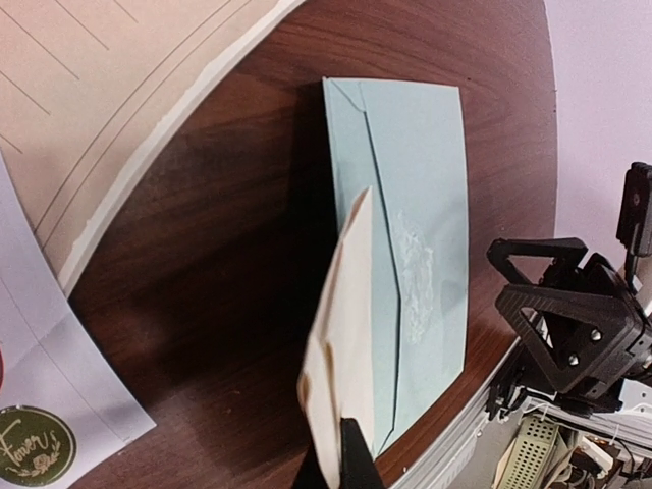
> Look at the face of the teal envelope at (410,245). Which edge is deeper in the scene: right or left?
right
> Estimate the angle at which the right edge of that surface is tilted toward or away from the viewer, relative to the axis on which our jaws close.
away by 44 deg
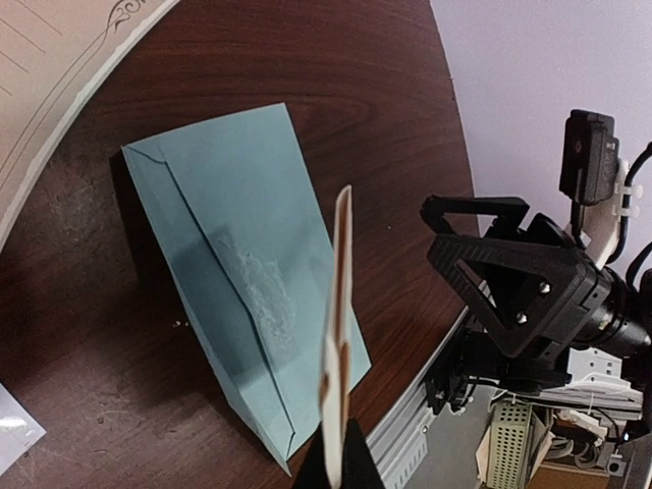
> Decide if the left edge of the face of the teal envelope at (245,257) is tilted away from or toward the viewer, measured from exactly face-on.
toward
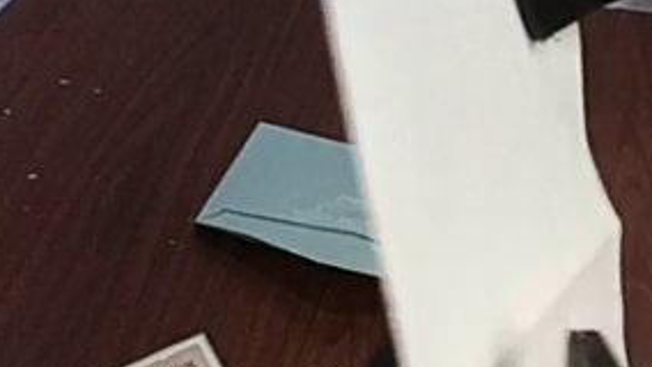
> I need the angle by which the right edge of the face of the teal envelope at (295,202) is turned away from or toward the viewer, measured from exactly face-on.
toward by 6 deg
